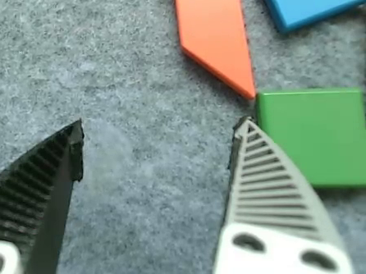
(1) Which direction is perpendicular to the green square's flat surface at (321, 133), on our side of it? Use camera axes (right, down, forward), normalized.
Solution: [0.02, -0.04, -1.00]
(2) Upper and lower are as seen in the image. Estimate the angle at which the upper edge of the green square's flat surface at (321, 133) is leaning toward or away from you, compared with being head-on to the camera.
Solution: 4 deg away from me.
